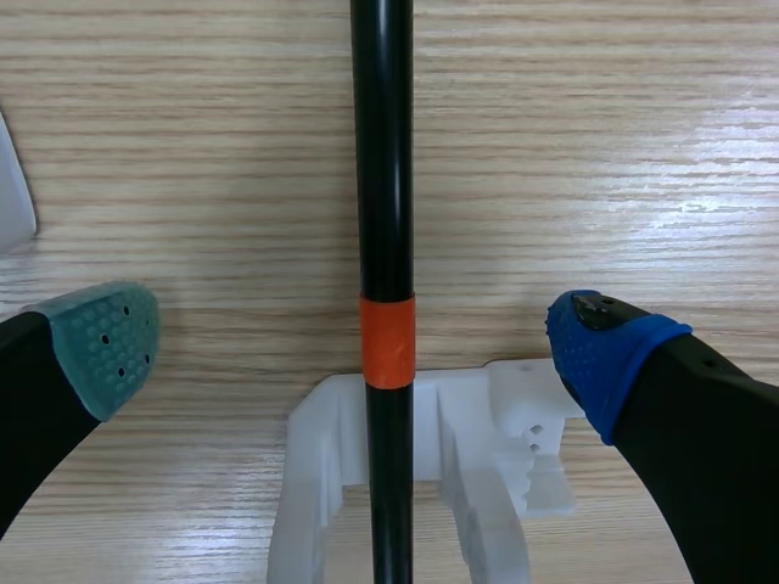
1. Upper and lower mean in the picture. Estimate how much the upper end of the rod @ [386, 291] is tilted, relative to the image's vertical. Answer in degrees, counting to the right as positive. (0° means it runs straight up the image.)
-1
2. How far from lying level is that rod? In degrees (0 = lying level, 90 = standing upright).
6 deg
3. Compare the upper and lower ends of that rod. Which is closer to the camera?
The upper end
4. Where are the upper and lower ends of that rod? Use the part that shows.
[380, 0] and [393, 583]
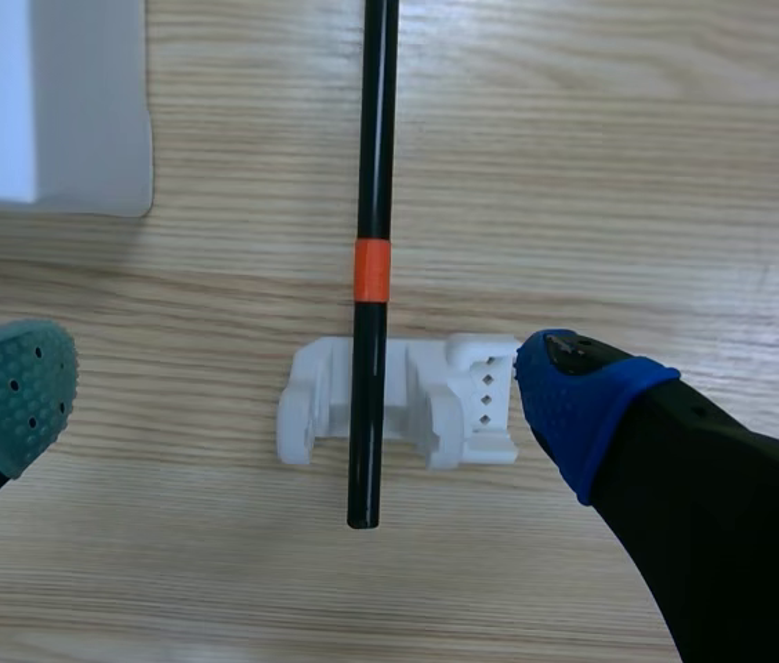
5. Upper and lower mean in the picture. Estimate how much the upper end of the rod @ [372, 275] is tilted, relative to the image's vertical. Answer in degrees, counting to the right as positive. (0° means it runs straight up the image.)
2
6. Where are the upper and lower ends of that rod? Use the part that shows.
[381, 0] and [362, 528]
